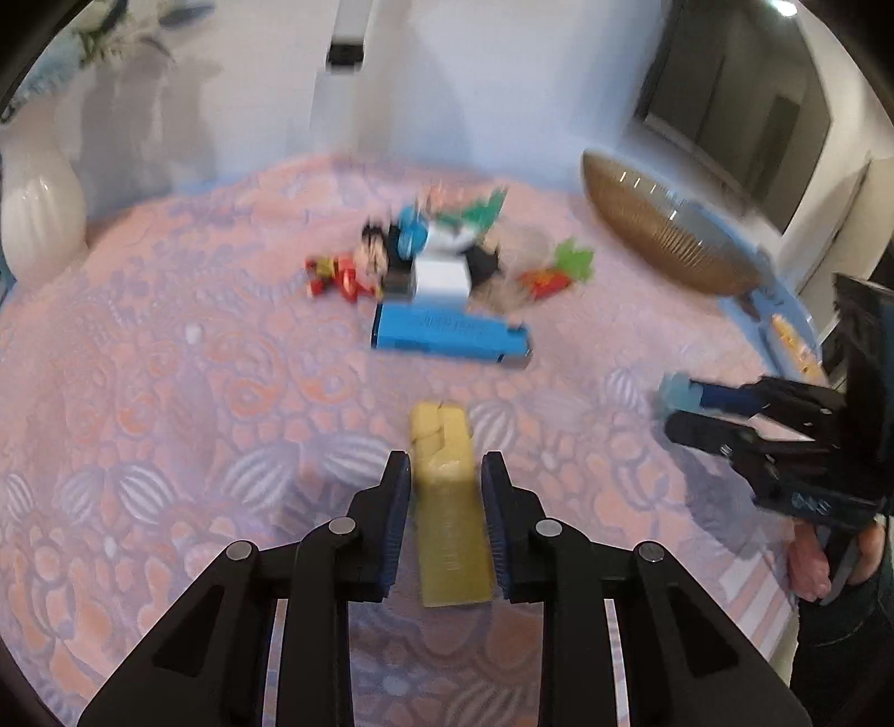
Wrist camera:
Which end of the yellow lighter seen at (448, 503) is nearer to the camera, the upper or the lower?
Lower
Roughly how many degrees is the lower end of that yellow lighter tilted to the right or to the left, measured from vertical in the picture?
Right by 7 degrees
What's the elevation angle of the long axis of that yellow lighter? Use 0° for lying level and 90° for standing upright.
2 degrees
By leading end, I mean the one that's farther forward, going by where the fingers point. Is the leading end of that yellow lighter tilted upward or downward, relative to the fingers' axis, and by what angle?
Up by 40 degrees
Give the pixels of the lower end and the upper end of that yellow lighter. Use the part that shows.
(461, 605) and (435, 399)
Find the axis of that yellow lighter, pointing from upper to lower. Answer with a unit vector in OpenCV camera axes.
x=0.12, y=0.80, z=-0.58
